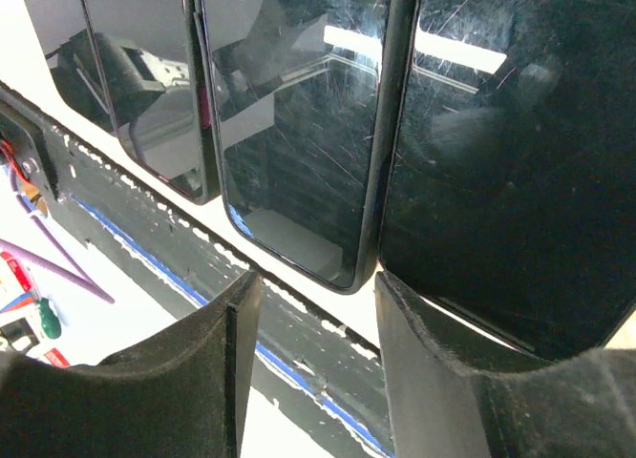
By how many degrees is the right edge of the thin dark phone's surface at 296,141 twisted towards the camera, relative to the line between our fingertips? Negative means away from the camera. 38
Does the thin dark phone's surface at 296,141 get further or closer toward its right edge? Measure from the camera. Closer.
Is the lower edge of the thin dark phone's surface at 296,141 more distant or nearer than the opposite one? More distant.
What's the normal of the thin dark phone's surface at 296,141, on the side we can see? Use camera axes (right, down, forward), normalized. x=-0.62, y=0.48, z=-0.63
